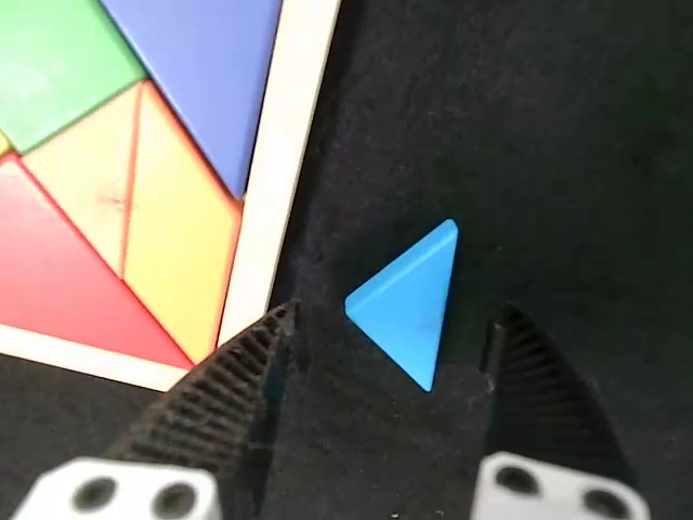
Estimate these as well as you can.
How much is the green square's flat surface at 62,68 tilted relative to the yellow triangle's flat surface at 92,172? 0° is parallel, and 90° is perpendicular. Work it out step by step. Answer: Normal (right, down, forward): x=-0.03, y=0.40, z=-0.92
Other normal: x=-0.03, y=0.41, z=-0.91
Result: 0°.
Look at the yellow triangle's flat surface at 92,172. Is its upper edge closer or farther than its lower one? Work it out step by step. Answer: Normal (right, down, forward): x=-0.03, y=0.41, z=-0.91
Result: Closer.
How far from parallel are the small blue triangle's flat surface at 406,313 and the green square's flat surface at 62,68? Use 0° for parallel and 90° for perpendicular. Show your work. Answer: Normal (right, down, forward): x=0.00, y=0.40, z=-0.92
Other normal: x=-0.03, y=0.40, z=-0.92
Result: 2°.
